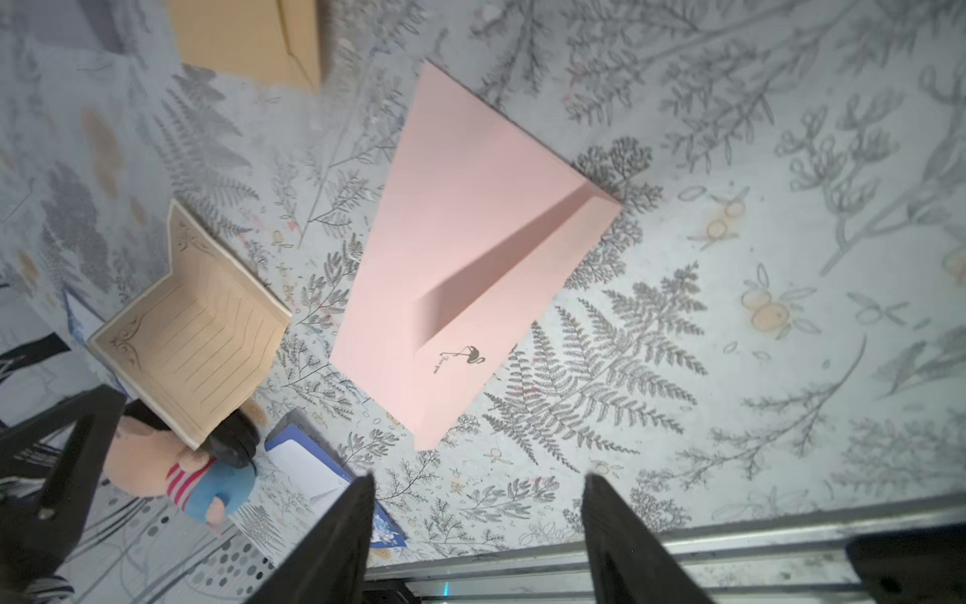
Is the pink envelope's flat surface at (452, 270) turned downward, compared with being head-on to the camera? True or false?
True
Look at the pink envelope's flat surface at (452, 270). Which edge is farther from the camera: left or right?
Left
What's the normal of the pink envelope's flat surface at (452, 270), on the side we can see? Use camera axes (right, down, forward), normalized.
x=-0.38, y=0.42, z=-0.82
